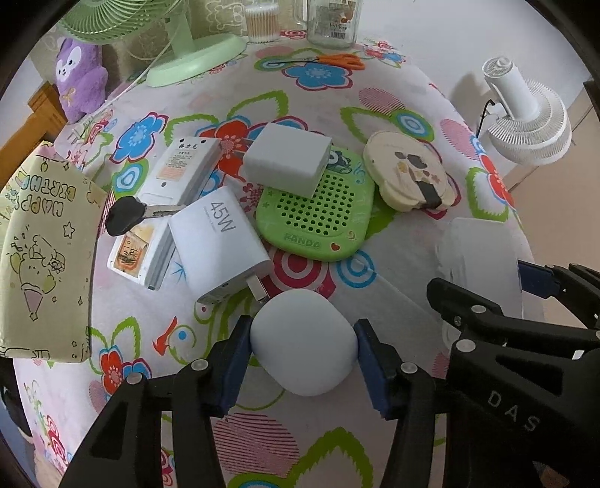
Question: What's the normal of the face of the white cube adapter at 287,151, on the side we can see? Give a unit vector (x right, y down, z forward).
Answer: x=0.01, y=-0.33, z=-0.95

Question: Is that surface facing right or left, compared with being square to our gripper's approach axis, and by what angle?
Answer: 0 degrees

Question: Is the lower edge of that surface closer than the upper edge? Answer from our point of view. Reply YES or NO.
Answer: YES

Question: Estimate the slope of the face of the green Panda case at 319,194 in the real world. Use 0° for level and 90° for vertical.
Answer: 0 degrees

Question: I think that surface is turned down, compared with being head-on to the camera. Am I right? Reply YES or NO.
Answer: NO

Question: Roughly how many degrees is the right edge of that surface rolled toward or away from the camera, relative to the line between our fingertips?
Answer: 1 degree toward

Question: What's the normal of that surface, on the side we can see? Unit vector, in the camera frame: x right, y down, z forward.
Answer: x=-0.01, y=-0.36, z=-0.93

